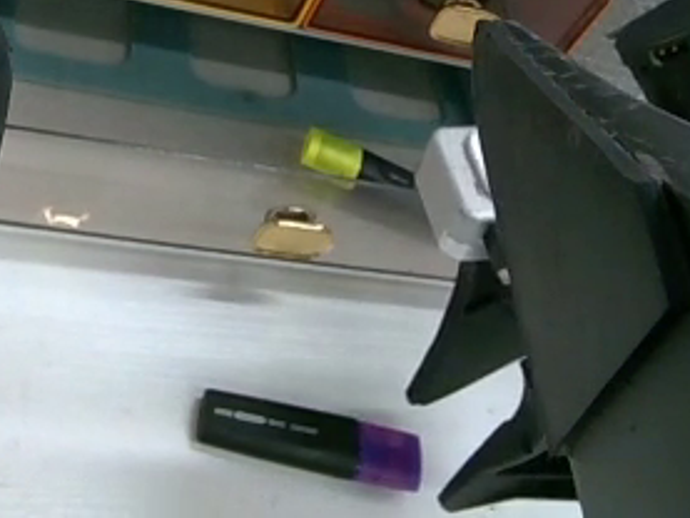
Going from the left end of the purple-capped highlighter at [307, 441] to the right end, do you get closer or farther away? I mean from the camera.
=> farther away
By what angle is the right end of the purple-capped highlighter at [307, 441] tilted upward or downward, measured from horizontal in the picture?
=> down by 14 degrees
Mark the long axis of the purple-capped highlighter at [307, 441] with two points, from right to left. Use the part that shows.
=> [421, 470] and [197, 412]
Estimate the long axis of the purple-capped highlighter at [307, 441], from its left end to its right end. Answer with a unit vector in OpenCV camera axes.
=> [0.93, 0.24, 0.28]
